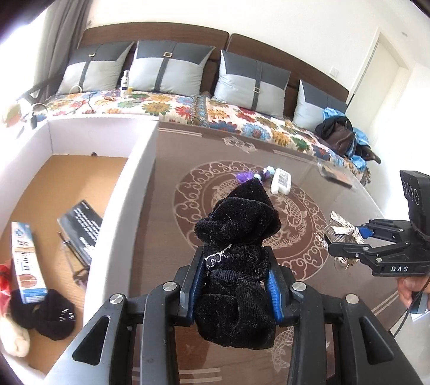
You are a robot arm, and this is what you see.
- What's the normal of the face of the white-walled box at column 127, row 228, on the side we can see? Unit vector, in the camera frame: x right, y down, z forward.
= [0.96, 0.13, 0.24]
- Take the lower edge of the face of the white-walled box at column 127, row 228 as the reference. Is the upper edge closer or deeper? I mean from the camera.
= Closer.
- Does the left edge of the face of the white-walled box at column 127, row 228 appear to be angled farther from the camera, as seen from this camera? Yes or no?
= No.
